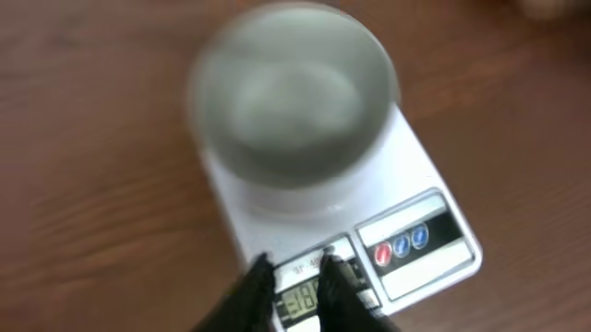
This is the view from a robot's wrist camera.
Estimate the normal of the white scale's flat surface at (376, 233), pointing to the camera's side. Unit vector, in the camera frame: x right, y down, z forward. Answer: (-0.06, -0.17, -0.98)
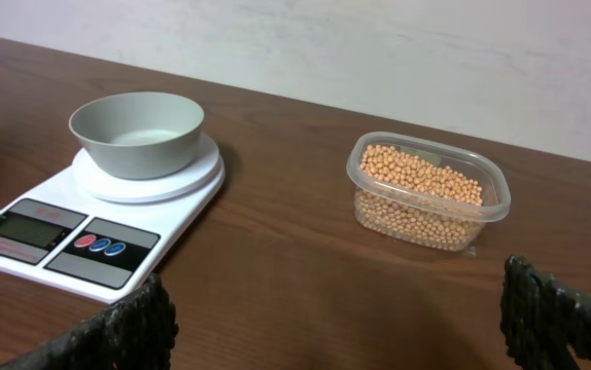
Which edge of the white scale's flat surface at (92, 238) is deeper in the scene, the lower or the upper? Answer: the upper edge
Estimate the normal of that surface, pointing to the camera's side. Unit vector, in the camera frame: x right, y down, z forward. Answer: (0.04, -0.73, -0.68)
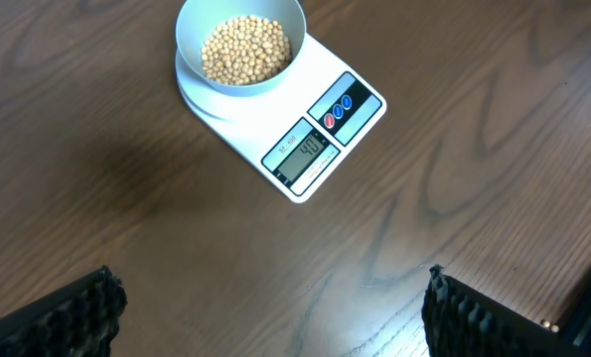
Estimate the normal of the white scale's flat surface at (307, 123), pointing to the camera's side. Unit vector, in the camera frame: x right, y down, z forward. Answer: (0.14, -0.15, -0.98)
